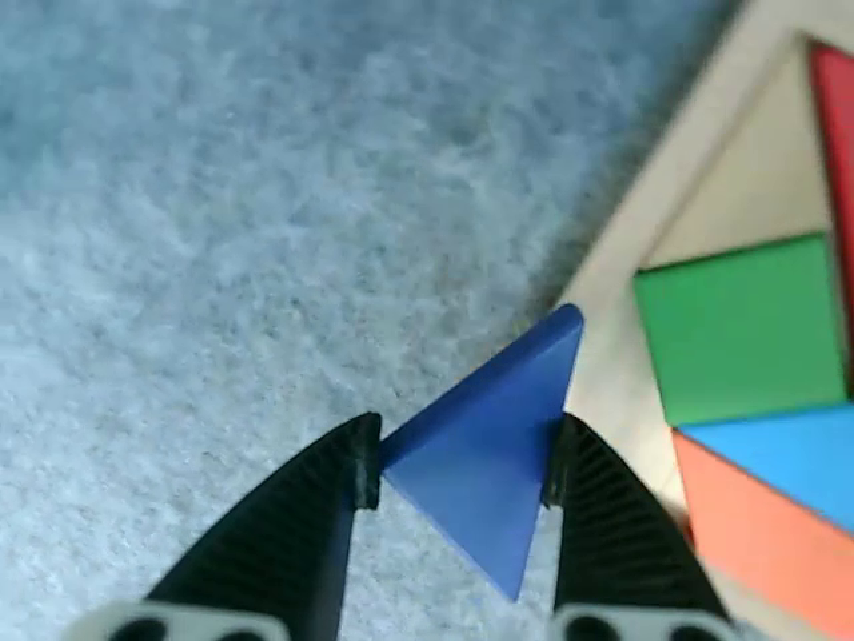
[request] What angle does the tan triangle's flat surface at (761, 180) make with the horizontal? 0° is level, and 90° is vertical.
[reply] 1 degree
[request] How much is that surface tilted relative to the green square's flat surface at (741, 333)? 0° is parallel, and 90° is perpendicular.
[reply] 1 degree
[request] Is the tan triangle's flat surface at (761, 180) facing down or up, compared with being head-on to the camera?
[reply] Down
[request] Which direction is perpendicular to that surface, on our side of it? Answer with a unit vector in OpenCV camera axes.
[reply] (-0.28, 0.36, -0.89)
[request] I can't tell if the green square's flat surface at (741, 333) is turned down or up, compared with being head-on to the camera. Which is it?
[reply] Down
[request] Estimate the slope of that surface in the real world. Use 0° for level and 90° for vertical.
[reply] 1 degree
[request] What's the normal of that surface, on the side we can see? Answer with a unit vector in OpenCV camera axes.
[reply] (-0.26, 0.36, -0.90)
